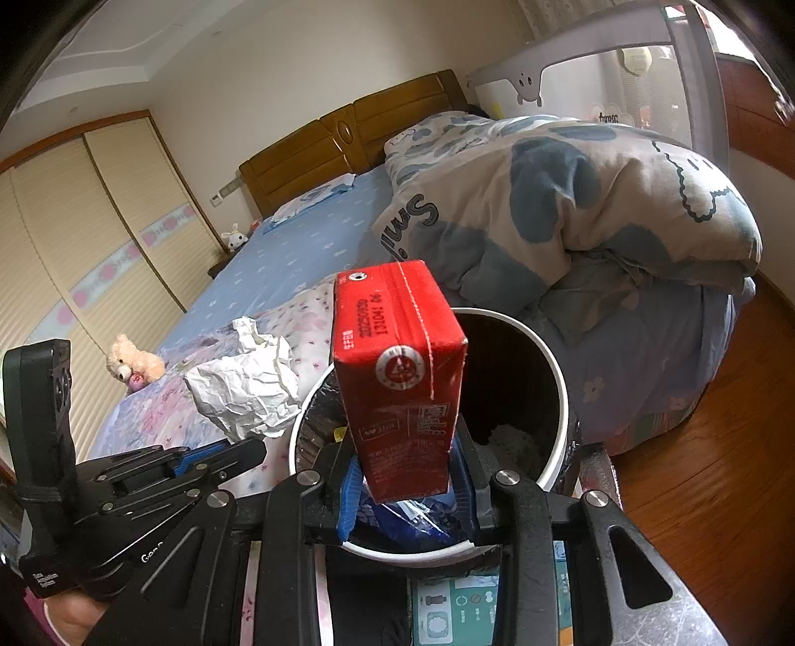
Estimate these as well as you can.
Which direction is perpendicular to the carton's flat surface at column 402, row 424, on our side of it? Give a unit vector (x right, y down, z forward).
(0.06, 0.55, -0.83)
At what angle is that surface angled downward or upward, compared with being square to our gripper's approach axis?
Down by 22°.
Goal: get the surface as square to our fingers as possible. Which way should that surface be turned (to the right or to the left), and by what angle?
Turn it left by 5°.
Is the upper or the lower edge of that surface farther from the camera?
Lower.
